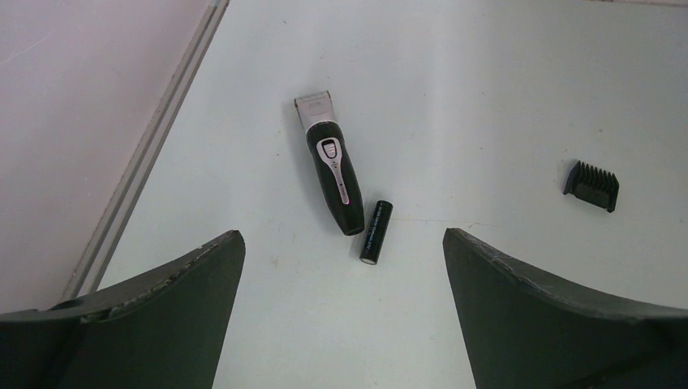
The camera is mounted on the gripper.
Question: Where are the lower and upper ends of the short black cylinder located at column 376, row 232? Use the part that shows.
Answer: column 367, row 263 and column 386, row 201

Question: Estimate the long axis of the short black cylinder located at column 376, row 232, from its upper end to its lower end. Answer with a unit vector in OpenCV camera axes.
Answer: x=-0.31, y=0.87, z=-0.38

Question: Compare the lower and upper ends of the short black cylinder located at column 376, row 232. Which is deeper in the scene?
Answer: Upper.

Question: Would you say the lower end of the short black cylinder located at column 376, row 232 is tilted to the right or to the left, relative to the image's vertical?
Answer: Left.

